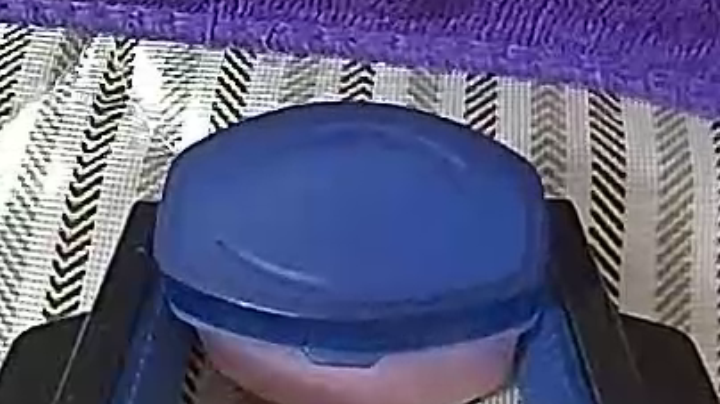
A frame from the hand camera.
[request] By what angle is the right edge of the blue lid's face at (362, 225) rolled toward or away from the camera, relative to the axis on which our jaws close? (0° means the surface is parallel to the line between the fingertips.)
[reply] 1° toward the camera
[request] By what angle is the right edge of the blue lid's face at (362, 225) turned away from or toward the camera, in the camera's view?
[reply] 0°
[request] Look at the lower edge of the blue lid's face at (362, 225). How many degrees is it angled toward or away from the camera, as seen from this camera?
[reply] 33° toward the camera
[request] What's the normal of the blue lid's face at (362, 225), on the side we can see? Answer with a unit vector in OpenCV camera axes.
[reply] [0.00, -0.56, -0.83]
